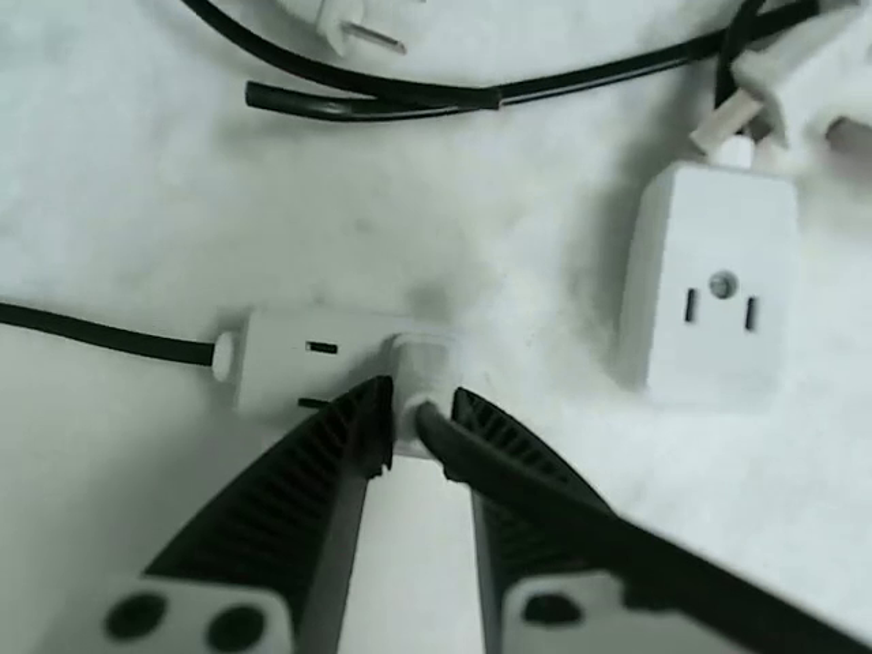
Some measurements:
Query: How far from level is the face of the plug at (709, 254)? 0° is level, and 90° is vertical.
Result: 4°
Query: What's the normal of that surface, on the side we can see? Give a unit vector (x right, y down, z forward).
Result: (-0.02, 0.10, -0.99)
